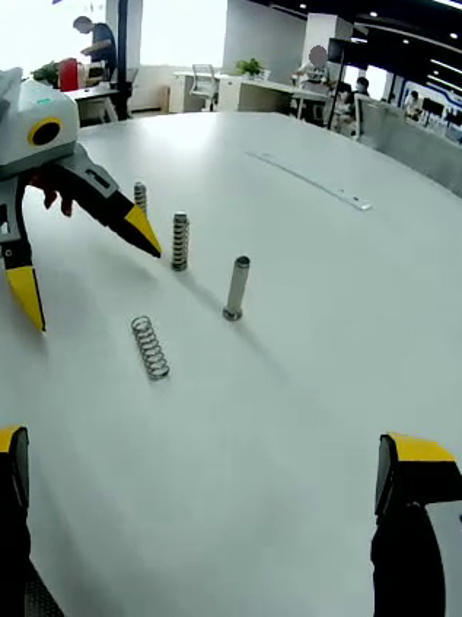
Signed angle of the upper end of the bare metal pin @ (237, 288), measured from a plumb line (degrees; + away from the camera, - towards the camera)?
2
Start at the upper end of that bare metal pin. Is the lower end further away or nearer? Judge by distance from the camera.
Further away
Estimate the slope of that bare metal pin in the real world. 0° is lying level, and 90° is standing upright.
88°
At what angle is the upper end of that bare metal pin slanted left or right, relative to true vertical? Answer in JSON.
{"direction": "none", "degrees": 0}
